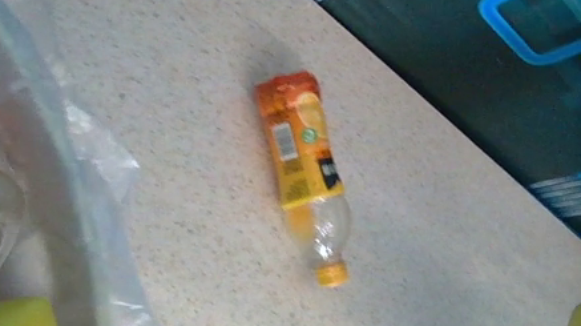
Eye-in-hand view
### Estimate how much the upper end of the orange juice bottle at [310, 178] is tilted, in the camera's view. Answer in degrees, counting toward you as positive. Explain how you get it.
Ends: upper [283, 75]; lower [338, 285]
Axis, lower to upper (right, down, forward): [-0.25, -0.97, -0.01]
Result: 3

